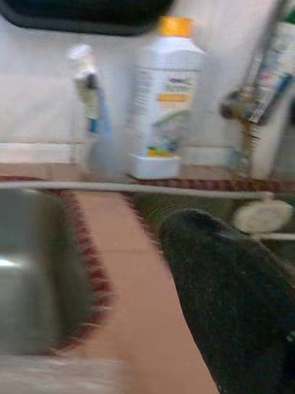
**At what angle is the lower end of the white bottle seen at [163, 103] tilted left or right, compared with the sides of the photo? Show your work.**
Ends: lower [151, 180]; upper [176, 16]
Result: 9° left

